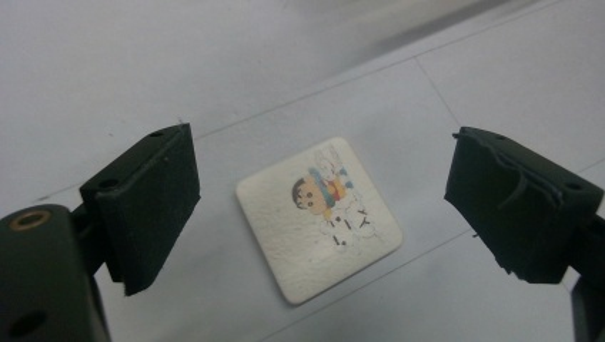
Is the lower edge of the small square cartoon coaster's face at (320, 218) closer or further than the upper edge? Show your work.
Normal (right, down, forward): (0.07, -0.31, -0.95)
Result: closer

